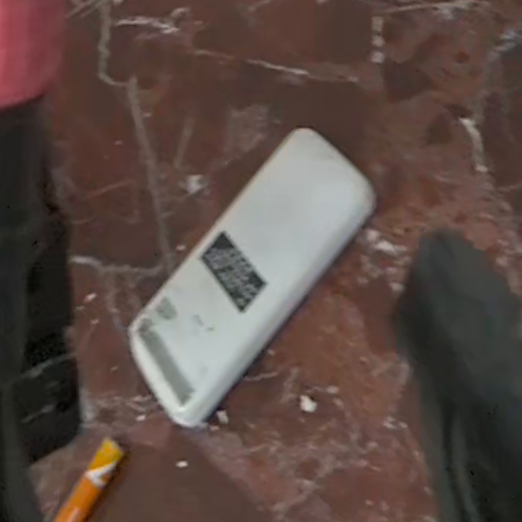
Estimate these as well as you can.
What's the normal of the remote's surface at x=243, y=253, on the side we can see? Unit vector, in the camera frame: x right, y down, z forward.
(-0.45, -0.38, -0.81)
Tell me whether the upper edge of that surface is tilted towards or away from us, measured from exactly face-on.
Away from us
